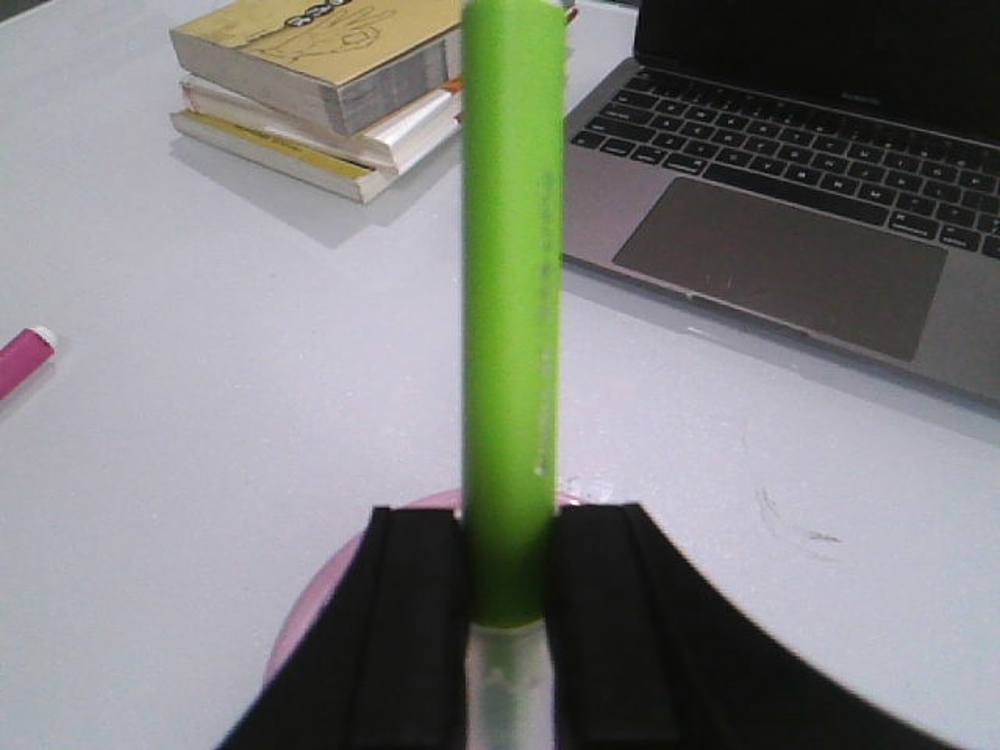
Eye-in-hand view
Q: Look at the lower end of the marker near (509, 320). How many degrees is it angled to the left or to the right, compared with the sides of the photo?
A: 0 deg
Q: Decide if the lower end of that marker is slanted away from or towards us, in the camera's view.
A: away
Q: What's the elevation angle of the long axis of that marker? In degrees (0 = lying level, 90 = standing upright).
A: 57 deg
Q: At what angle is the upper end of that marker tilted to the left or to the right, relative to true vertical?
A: right by 4 deg
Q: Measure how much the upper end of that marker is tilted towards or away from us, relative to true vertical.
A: away by 33 deg
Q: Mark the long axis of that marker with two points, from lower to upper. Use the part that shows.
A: (510, 627) and (509, 0)
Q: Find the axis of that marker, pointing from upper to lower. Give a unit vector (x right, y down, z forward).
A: (0.01, 0.96, 0.28)
